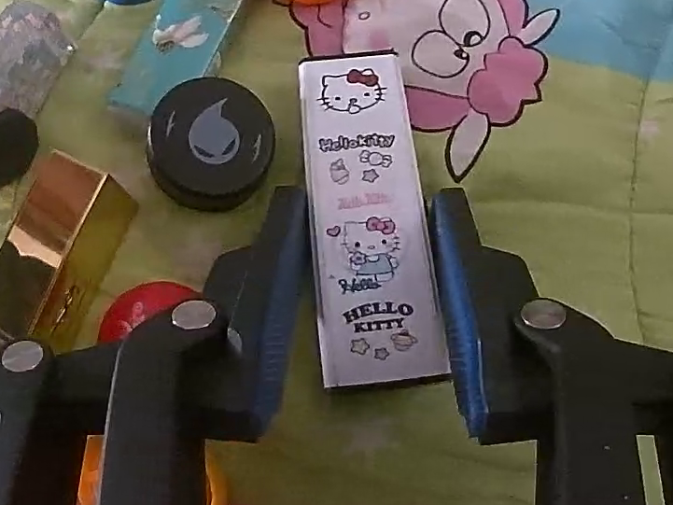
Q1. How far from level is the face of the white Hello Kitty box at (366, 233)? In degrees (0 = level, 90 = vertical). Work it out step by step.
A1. Normal (right, down, forward): (-0.13, -0.24, -0.96)
Up: (-0.05, -0.27, -0.96)
Result: 5°

